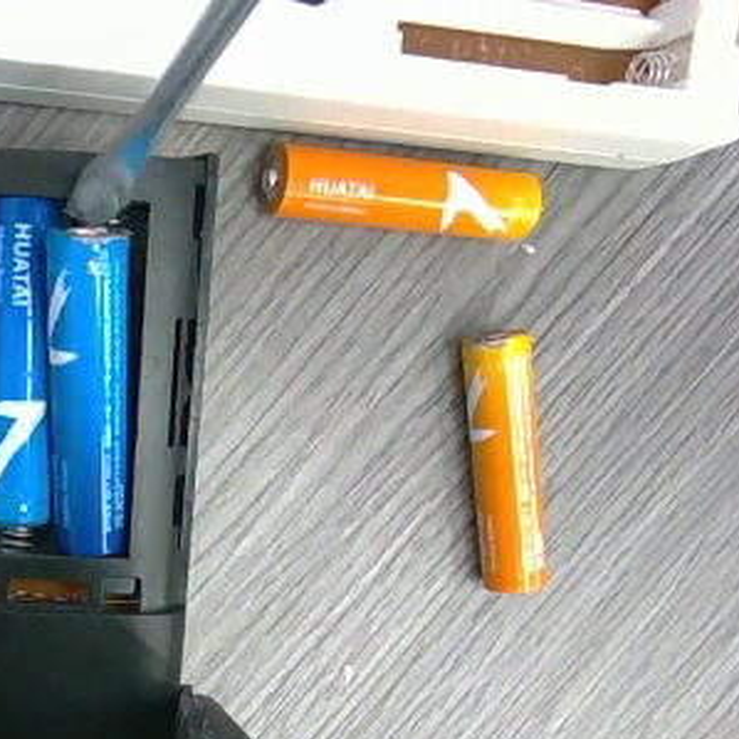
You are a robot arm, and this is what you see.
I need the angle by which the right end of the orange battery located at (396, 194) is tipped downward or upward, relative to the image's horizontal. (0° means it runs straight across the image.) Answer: Downward by 7°.
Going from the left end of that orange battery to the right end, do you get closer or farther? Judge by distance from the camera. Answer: Farther.
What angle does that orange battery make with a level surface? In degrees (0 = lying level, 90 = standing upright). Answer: 2°.
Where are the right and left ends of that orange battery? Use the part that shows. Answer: (541, 211) and (260, 177)
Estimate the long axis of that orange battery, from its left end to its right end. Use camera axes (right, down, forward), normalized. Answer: (0.88, 0.10, 0.46)
